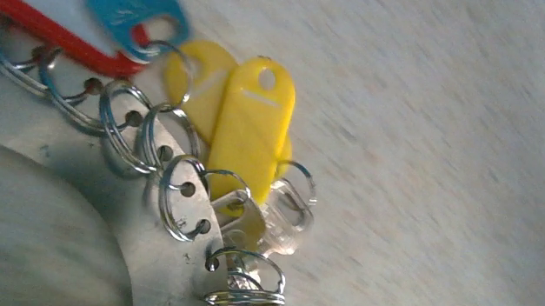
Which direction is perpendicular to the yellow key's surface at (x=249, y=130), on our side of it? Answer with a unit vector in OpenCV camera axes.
x=0.36, y=-0.03, z=-0.93
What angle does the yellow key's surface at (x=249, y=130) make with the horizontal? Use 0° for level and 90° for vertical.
9 degrees
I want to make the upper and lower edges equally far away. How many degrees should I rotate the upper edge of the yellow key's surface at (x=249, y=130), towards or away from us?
Turn it 6 degrees towards us
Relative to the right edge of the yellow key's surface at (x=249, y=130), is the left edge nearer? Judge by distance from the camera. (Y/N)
Y
